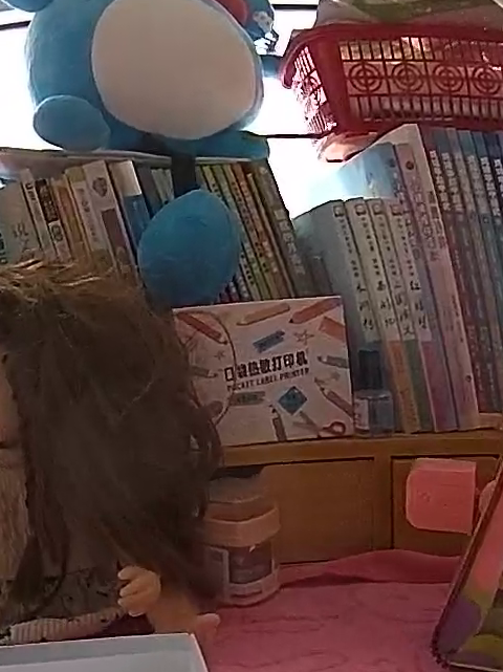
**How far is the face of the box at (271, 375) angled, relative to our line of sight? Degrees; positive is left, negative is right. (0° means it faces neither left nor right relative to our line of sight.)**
-12

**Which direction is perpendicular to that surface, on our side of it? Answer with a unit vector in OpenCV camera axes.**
[0.19, -0.04, -0.98]

